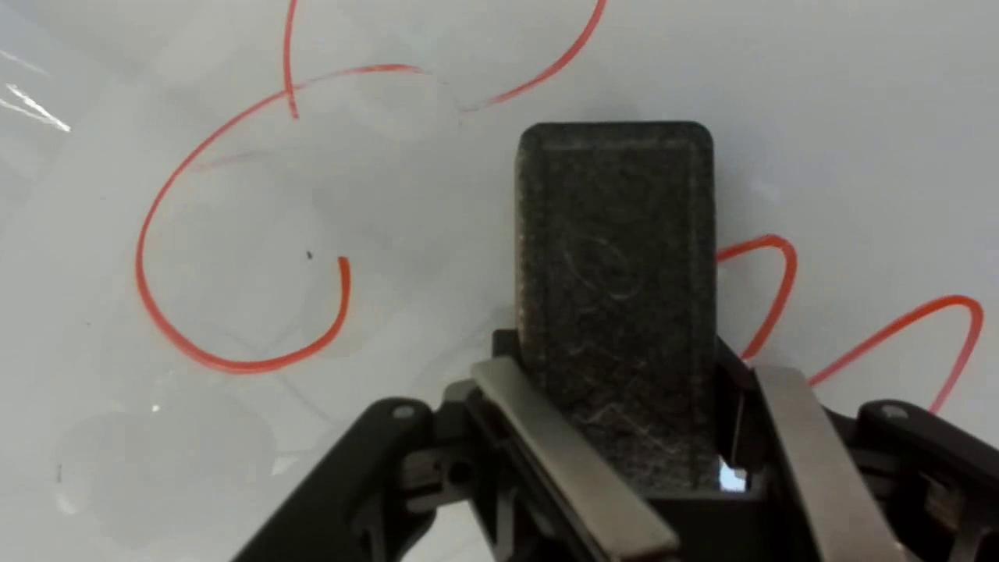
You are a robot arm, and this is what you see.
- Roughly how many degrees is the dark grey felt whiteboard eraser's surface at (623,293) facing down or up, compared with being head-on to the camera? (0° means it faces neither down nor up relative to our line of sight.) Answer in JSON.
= {"direction": "none", "degrees": 0}
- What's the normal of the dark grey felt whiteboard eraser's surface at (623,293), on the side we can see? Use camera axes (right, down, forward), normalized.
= x=-0.02, y=-0.02, z=-1.00
